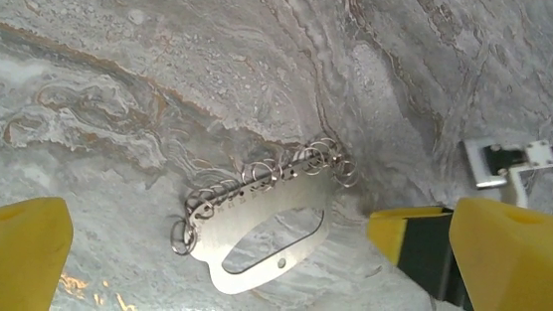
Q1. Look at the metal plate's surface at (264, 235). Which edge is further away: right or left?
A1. right

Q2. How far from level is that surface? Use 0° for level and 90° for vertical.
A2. 1°

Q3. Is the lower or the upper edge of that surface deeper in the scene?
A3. lower

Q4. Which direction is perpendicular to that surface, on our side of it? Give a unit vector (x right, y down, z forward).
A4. x=0.59, y=0.14, z=-0.80

